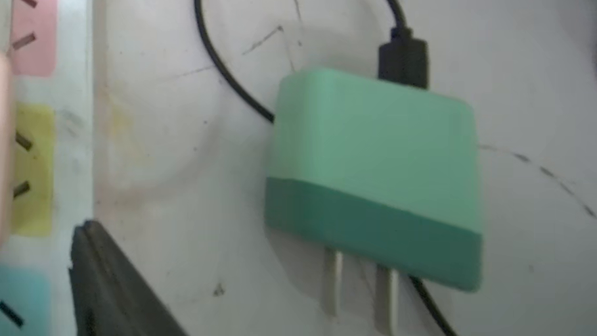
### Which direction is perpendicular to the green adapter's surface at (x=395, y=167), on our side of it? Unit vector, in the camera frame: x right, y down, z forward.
x=0.44, y=-0.04, z=-0.90

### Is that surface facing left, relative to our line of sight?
no

